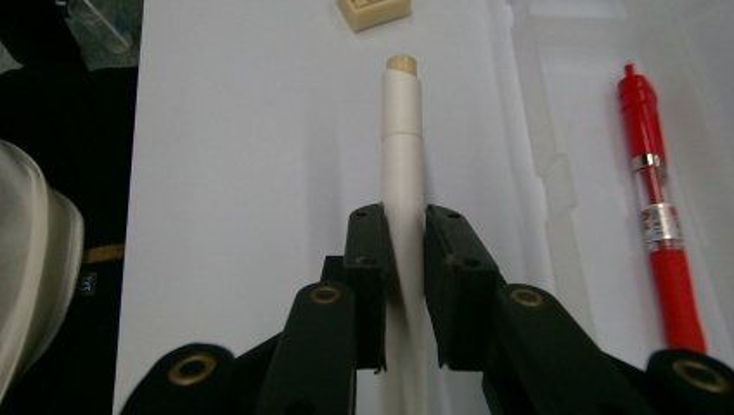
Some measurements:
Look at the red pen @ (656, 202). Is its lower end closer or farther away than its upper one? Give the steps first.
Ends: lower (686, 351); upper (629, 64)
Axis, upper to lower (right, down, forward): (-0.09, 0.93, -0.36)
Result: Closer.

